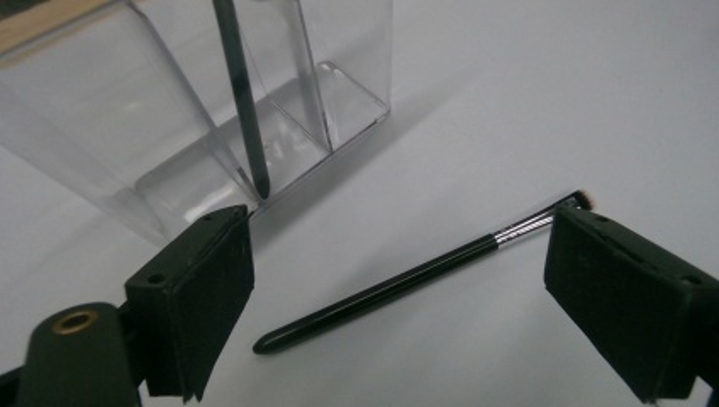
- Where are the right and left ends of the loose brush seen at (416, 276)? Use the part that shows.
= (587, 198) and (253, 350)
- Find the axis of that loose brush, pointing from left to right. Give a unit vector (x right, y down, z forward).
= (0.91, -0.37, 0.15)
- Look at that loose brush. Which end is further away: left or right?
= right
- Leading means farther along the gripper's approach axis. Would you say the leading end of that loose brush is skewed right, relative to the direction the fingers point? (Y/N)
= Y
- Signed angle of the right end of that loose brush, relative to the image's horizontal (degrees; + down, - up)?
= -24
